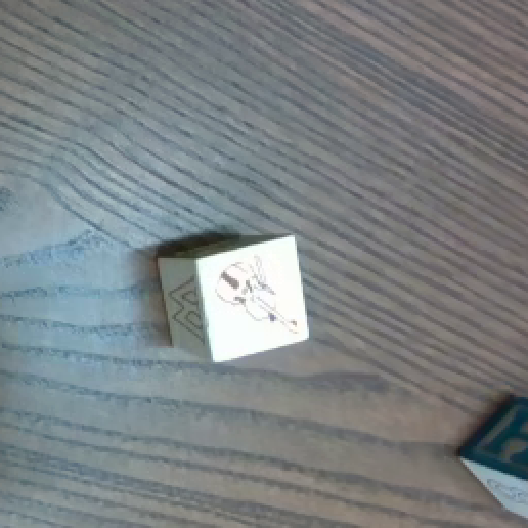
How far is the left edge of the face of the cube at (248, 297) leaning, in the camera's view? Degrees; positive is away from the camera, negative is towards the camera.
-28
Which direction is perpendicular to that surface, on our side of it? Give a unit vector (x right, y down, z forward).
x=0.49, y=0.02, z=-0.87
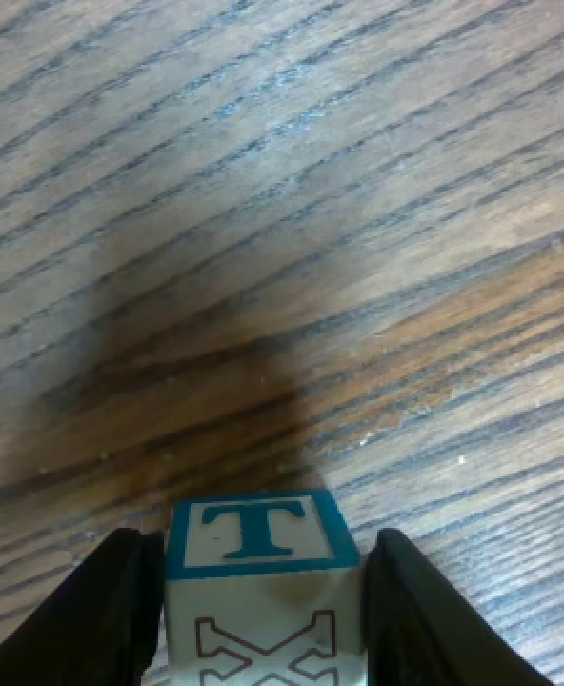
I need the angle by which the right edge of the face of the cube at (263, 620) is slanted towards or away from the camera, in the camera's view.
5° away from the camera
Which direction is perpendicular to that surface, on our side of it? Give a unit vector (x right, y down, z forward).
x=0.11, y=0.02, z=-0.99
